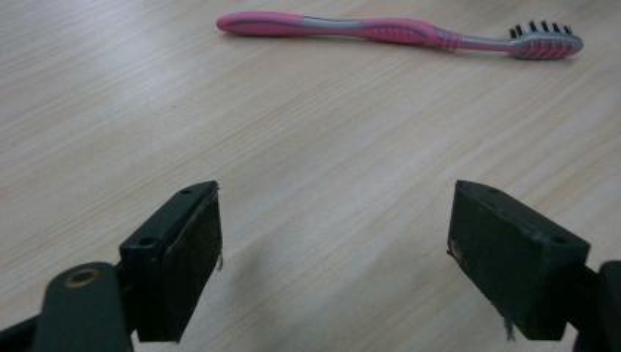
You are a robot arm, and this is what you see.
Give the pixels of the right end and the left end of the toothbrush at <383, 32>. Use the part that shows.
<582, 46> and <217, 20>
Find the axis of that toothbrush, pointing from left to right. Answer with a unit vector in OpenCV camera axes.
x=0.97, y=0.15, z=-0.19
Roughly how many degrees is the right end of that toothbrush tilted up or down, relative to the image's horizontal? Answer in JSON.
{"direction": "down", "degrees": 4}
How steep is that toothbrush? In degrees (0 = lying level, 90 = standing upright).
1°.
